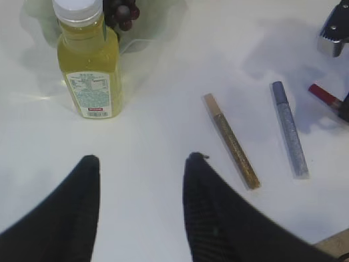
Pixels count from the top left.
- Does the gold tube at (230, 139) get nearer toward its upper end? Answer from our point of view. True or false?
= False.
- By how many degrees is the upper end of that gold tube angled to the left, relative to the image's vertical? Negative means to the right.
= 27
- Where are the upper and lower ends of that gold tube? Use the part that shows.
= (207, 94) and (255, 188)
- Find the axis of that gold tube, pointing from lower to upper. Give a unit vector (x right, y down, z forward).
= [-0.37, -0.88, 0.29]
